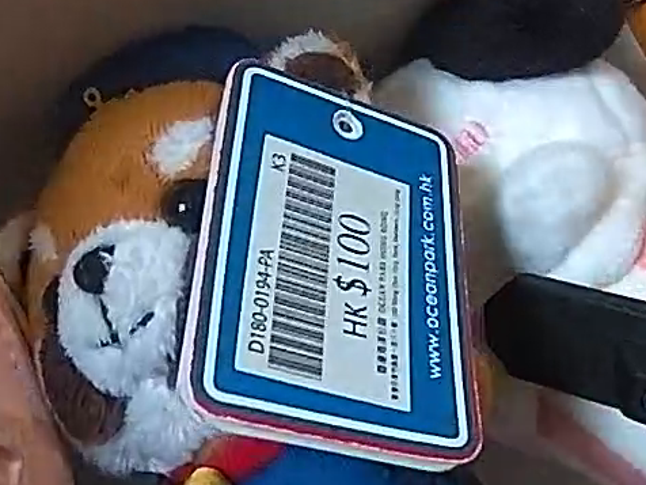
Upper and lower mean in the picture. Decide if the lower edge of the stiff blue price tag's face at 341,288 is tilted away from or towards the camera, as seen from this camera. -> towards the camera
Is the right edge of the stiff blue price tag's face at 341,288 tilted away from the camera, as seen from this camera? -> yep
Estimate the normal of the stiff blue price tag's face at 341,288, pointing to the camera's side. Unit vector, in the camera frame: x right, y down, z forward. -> x=0.39, y=-0.54, z=-0.75
